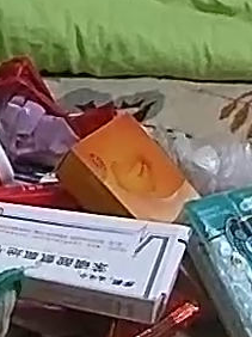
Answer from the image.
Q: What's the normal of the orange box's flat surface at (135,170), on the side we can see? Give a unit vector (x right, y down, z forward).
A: [0.47, -0.56, -0.68]
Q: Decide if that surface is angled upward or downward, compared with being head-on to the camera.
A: Up
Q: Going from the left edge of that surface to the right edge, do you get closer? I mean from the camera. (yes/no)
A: No
